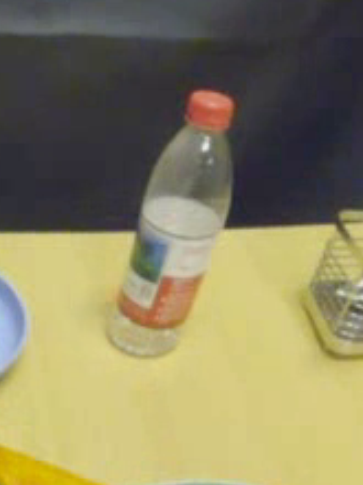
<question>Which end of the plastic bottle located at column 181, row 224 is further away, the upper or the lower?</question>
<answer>The lower end</answer>
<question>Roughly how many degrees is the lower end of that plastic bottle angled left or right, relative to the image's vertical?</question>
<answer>16° left</answer>
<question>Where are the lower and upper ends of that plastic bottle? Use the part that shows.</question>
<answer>column 136, row 355 and column 212, row 90</answer>
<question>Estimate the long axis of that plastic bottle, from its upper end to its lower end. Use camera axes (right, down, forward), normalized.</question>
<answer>[-0.23, 0.89, 0.39]</answer>
